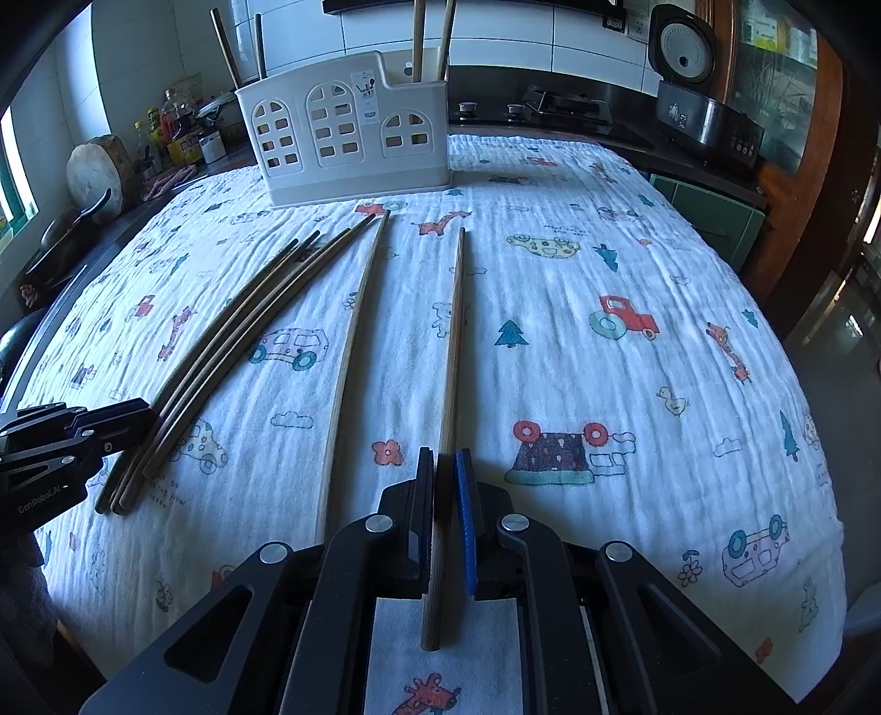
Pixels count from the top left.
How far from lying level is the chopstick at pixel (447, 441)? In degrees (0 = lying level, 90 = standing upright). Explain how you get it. Ends: upper (462, 228); lower (429, 650)
Axis, lower to upper (right, down, forward): [0.08, -0.78, 0.63]
Up: [-0.05, -0.64, -0.77]
Result: 0 deg
